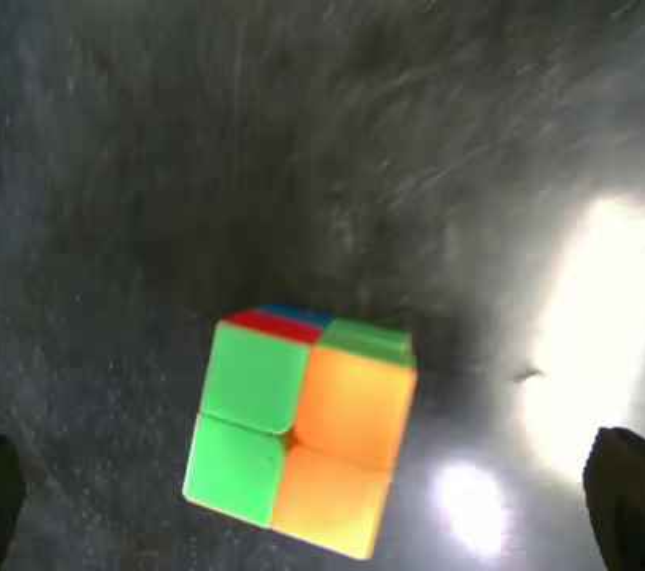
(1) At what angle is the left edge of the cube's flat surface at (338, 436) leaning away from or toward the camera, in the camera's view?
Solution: 5° away from the camera
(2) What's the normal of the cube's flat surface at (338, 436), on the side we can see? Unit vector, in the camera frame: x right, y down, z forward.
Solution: [-0.11, 0.06, -0.99]
